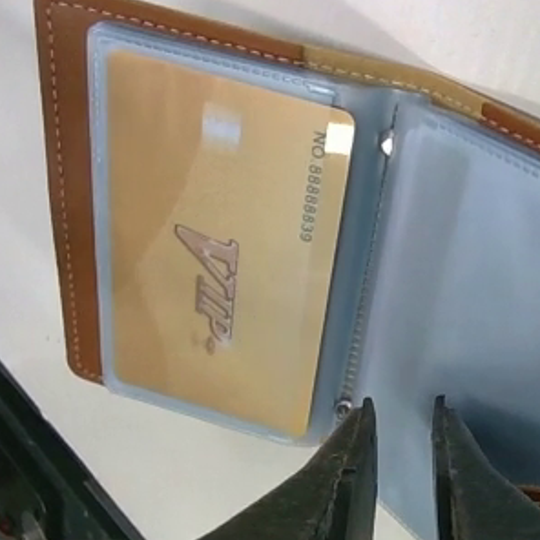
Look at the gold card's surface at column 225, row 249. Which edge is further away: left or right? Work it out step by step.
Normal (right, down, forward): (-0.49, 0.39, -0.78)
Result: Left.
